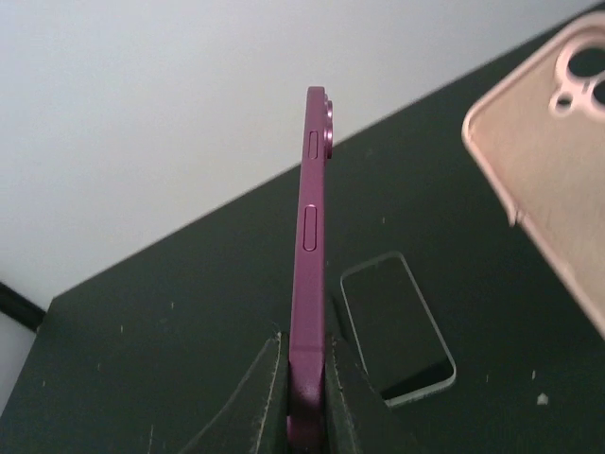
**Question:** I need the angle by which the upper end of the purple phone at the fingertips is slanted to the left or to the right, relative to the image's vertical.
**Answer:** 2° right

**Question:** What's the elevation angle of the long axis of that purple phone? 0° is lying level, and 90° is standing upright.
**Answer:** 5°

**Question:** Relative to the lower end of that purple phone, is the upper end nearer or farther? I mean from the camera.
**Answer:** Farther

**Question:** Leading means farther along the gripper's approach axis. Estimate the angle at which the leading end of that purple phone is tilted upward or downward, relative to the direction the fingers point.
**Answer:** 22° up

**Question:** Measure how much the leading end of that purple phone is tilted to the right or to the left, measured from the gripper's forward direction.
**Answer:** 2° right

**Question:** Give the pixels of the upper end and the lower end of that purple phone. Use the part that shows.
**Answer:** (318,87) and (303,447)

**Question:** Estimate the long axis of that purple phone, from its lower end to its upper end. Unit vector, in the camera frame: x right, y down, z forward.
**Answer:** (0.05, -0.74, 0.67)

